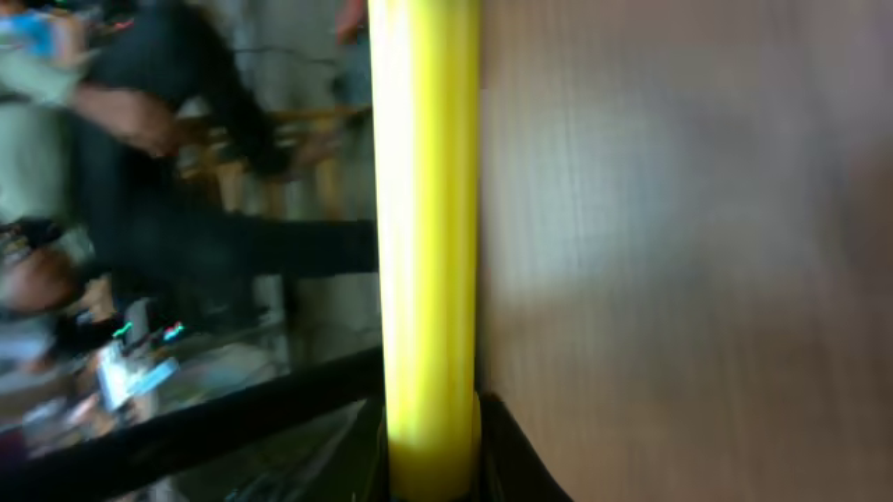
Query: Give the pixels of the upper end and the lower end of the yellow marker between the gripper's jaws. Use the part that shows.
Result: x=427, y=0 and x=430, y=501
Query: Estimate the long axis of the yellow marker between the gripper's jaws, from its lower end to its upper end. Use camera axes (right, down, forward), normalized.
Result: x=0.00, y=-0.98, z=-0.19
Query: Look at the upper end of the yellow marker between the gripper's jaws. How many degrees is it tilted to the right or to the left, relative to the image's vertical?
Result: 0°.
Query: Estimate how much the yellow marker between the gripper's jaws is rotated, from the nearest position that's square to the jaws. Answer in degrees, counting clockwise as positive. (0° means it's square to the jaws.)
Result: 0
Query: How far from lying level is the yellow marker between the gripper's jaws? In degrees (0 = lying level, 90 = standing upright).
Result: 3°.
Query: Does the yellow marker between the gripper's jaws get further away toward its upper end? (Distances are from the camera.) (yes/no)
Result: No.
